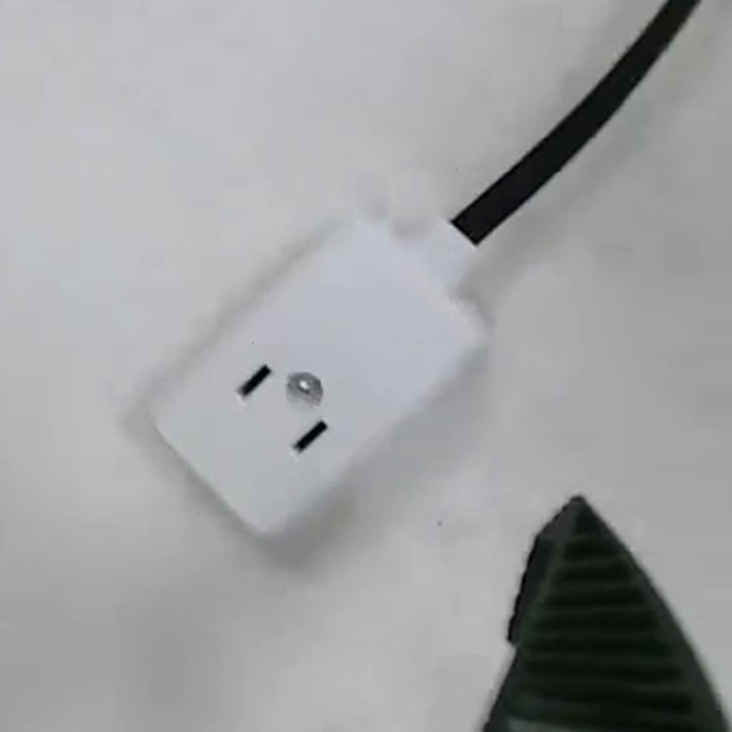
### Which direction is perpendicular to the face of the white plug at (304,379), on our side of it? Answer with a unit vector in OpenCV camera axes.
x=-0.07, y=0.21, z=-0.97

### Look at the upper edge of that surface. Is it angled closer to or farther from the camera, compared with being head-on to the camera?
Closer

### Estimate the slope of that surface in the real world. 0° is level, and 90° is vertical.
2 deg

